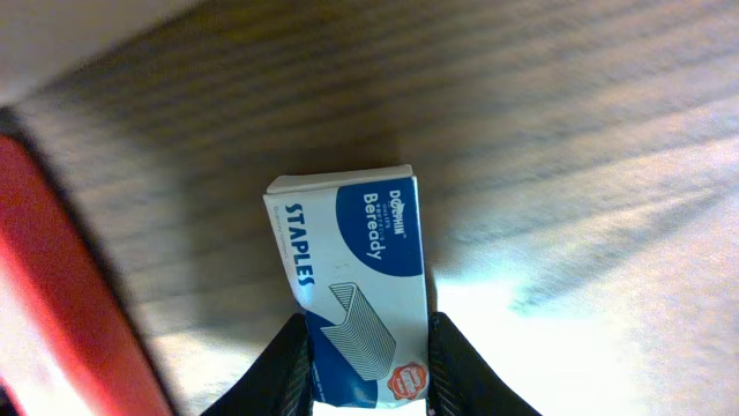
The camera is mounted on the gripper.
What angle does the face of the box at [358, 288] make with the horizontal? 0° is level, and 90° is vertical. 0 deg
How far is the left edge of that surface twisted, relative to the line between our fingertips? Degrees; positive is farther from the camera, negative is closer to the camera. -2
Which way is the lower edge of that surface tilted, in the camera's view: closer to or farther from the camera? Farther
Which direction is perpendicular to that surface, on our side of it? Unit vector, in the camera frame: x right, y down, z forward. [0.03, 0.27, -0.96]
